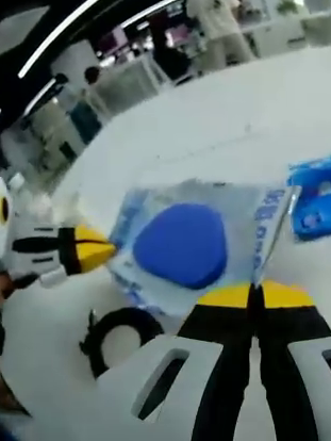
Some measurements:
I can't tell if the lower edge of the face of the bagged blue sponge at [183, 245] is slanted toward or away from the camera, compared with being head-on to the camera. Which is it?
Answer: toward
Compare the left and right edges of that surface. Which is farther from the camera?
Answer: left
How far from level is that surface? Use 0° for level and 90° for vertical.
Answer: 10 degrees
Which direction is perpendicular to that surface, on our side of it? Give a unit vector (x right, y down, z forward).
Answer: (-0.65, -0.49, -0.58)
